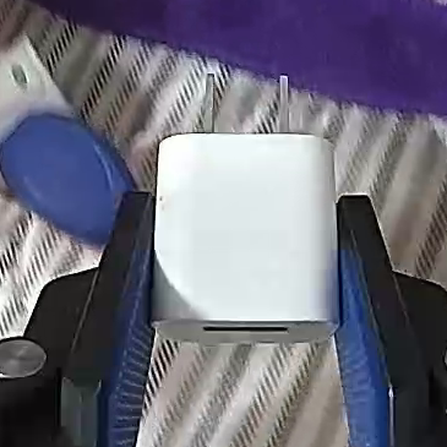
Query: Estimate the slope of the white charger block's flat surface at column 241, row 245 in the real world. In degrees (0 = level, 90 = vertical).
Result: 4 deg.
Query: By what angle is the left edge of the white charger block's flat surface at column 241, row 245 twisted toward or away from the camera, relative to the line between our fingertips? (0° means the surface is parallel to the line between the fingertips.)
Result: 4 deg away.
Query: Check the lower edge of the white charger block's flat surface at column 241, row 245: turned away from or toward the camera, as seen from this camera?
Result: Toward.
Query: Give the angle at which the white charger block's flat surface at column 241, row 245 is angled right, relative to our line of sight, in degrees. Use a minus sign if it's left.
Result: -4
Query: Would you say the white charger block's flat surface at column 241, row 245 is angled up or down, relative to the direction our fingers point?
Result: Up.
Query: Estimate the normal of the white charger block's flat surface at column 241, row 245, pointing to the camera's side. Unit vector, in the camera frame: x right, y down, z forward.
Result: x=-0.09, y=-0.23, z=-0.97
